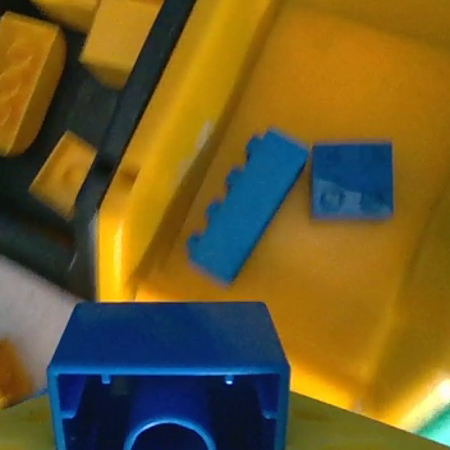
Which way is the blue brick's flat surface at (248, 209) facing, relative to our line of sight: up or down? up
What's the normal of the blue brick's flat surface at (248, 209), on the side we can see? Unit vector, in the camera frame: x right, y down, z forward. x=-0.11, y=-0.12, z=-0.99
